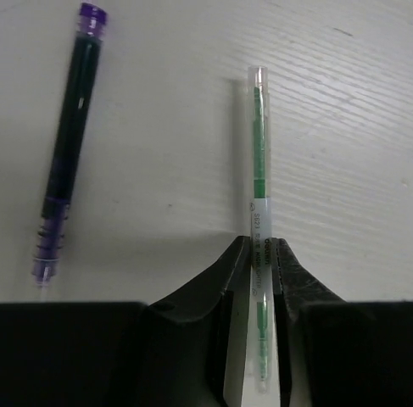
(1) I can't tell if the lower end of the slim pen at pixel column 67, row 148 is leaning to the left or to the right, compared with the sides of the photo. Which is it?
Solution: to the left
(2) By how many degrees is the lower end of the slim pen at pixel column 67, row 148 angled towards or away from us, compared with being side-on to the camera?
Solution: 5° away from us
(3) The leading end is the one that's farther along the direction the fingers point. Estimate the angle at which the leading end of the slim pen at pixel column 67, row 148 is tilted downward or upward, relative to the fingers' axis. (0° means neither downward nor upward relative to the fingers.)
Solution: 46° upward
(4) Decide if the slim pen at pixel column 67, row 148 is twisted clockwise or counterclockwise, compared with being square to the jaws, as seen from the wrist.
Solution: clockwise
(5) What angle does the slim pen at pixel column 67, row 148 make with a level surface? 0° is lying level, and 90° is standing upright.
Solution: 1°
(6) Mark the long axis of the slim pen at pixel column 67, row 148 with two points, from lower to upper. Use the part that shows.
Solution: column 41, row 284 and column 94, row 6
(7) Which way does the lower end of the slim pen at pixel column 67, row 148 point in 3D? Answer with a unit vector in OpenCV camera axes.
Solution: [-0.23, 0.96, 0.15]
